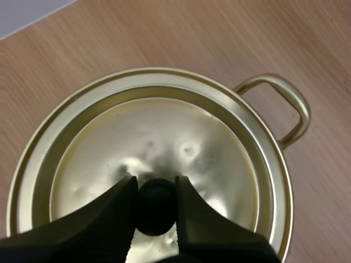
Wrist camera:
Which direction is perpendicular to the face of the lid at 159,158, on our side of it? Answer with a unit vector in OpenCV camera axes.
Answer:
(0.04, -0.12, -0.99)
